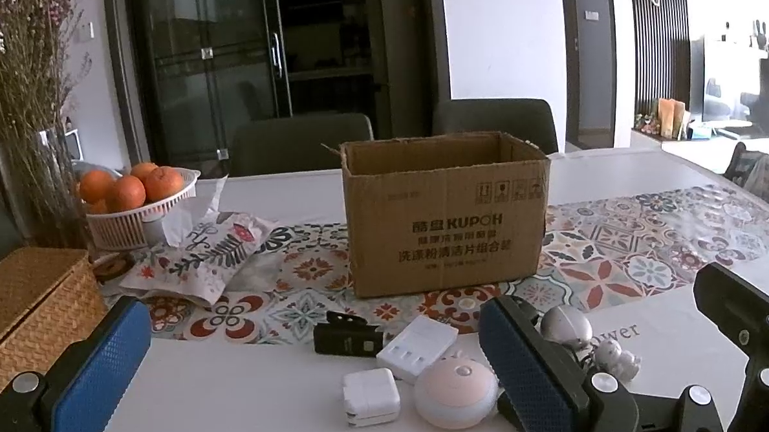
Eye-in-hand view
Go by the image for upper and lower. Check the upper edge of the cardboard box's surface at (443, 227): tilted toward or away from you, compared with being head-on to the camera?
Toward me

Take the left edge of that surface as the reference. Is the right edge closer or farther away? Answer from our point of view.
Farther away

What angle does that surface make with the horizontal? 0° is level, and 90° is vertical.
89 degrees

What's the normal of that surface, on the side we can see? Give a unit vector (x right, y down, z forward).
x=0.11, y=0.43, z=-0.89

